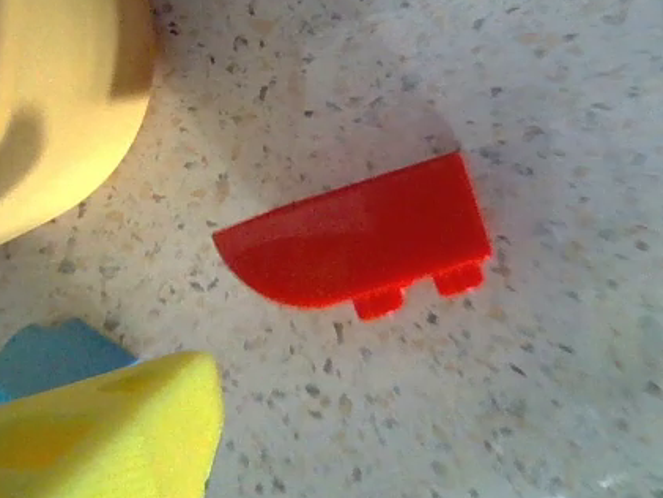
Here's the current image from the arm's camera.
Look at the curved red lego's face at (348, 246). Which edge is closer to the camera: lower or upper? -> the upper edge
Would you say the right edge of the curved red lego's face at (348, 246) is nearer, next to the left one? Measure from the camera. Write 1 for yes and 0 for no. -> 1
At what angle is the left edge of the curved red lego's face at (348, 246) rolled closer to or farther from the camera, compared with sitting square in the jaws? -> farther from the camera by 3 degrees
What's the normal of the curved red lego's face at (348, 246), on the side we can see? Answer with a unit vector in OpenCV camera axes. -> (-0.24, 0.21, -0.95)
